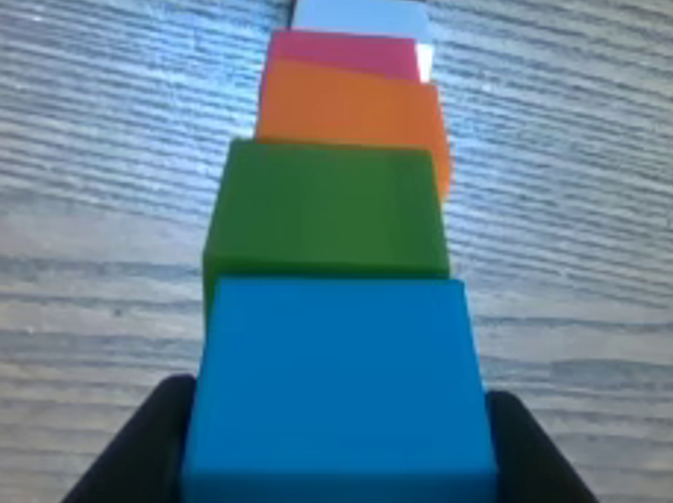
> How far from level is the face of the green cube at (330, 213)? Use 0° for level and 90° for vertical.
83 degrees.
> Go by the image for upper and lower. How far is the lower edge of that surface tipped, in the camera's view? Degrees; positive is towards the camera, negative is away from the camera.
53
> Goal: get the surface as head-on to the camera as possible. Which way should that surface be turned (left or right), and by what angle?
Turn it 2 degrees left.
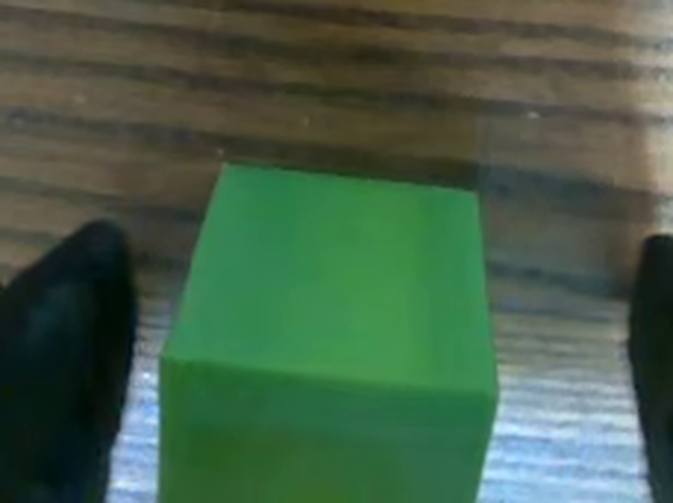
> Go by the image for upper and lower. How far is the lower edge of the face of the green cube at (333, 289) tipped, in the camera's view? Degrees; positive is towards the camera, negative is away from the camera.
51
